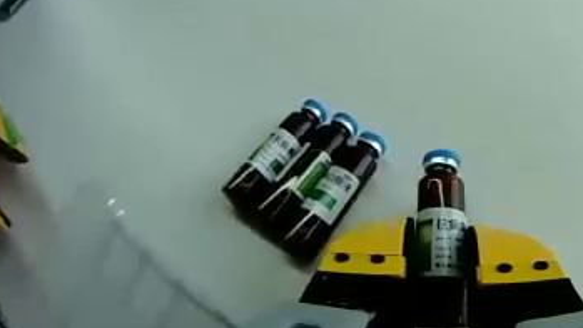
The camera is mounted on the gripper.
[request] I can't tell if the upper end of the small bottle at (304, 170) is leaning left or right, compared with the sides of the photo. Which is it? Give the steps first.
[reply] Ends: upper (349, 115); lower (259, 226)
Result: Right.
